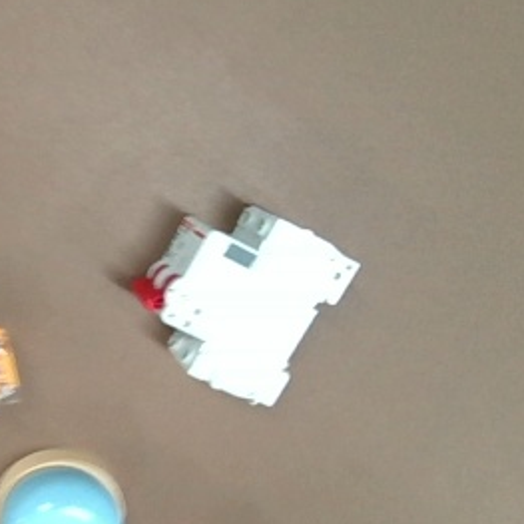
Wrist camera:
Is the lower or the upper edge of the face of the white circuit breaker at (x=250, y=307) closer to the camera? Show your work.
Normal (right, down, forward): [0.35, 0.24, -0.91]
Result: upper
